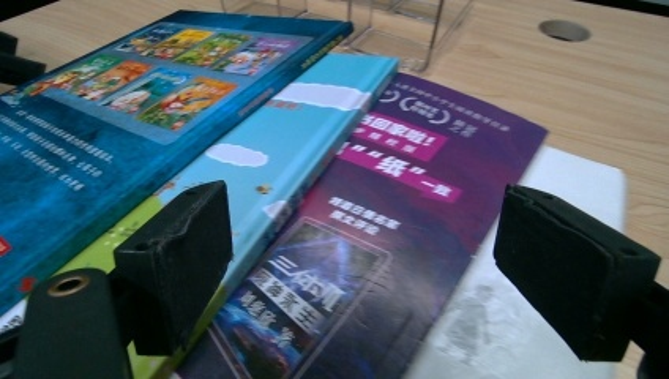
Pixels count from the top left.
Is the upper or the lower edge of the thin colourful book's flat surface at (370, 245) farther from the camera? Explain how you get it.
Normal (right, down, forward): (-0.01, -0.64, -0.77)
Result: The upper edge.

